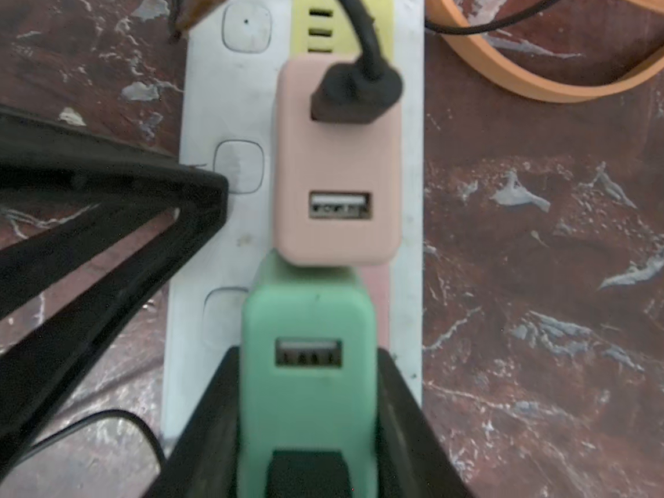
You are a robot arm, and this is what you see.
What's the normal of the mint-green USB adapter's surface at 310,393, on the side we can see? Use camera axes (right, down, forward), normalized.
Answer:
x=0.10, y=0.13, z=-0.99
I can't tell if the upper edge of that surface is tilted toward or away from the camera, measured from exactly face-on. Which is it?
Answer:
toward
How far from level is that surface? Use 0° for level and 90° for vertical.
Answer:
5°
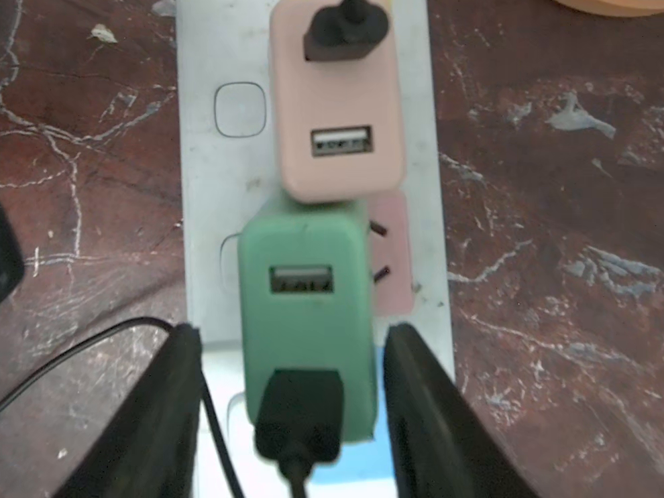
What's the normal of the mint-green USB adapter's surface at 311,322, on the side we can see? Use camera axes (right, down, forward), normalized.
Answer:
x=-0.01, y=0.21, z=-0.98
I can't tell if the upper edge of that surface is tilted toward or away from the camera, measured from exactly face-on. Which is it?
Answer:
toward
